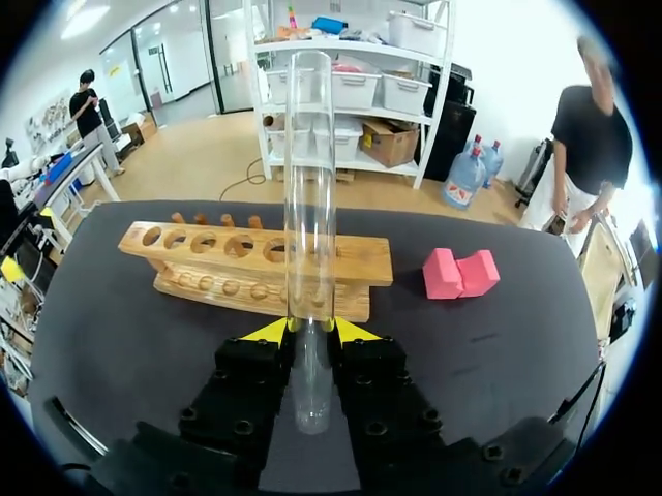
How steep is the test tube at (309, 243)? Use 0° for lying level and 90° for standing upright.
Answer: 37°
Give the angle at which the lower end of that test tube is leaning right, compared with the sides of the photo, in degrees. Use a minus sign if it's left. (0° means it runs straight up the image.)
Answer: 0
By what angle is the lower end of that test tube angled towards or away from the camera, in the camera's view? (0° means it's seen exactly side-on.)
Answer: 1° away
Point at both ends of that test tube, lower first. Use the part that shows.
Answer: (313, 434) and (310, 51)
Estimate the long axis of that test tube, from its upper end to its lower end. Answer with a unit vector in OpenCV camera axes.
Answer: x=0.00, y=1.00, z=0.03
